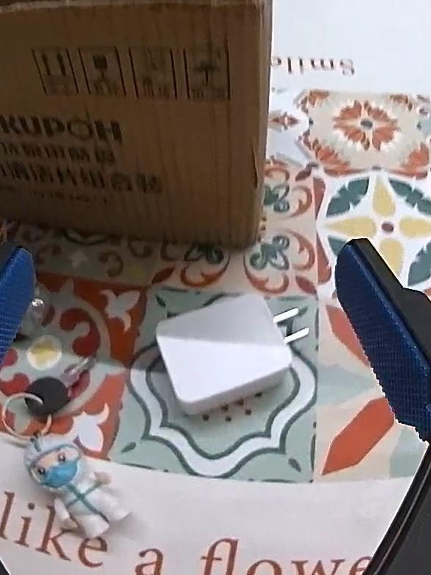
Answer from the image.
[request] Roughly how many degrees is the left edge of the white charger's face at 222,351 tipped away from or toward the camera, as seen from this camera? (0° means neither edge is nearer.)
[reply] 0 deg
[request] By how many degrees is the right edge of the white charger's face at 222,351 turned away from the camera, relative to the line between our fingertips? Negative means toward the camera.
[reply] -5
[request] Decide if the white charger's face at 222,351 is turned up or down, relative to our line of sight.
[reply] Up
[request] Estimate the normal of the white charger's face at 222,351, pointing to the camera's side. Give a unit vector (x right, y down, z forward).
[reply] (-0.02, -0.51, -0.86)
